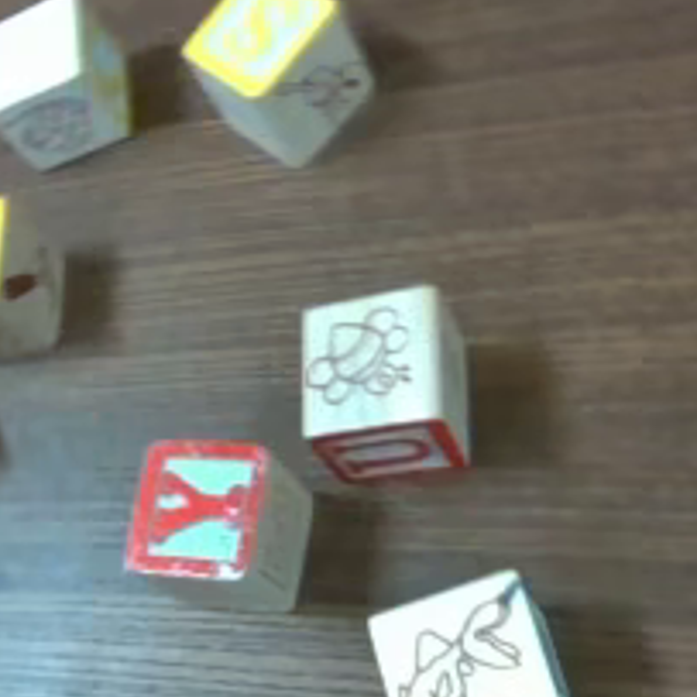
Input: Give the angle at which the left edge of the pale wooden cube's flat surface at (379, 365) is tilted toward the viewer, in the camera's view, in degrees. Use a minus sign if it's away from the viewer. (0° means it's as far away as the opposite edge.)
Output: -20
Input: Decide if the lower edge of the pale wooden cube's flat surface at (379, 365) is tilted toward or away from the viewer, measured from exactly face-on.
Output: toward
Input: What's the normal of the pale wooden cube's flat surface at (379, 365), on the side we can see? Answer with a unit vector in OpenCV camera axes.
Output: (-0.34, -0.42, -0.84)
